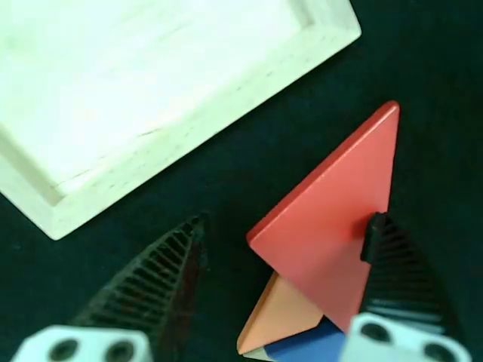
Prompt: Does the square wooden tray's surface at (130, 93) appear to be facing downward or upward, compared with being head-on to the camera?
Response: Down.

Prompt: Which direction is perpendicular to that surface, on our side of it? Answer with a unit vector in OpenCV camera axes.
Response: [0.07, 0.40, -0.91]

